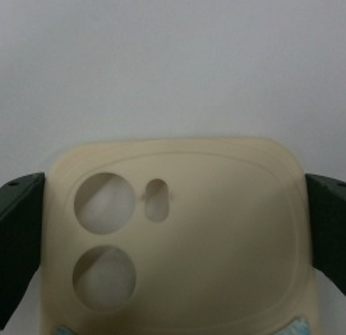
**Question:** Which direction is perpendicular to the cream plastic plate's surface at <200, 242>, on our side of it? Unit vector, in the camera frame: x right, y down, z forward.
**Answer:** x=0.08, y=-0.12, z=-0.99

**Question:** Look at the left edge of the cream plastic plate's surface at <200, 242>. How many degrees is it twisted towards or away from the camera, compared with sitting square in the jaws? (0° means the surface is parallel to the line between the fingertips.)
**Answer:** 0 degrees

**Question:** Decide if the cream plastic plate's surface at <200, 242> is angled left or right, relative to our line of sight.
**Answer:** right

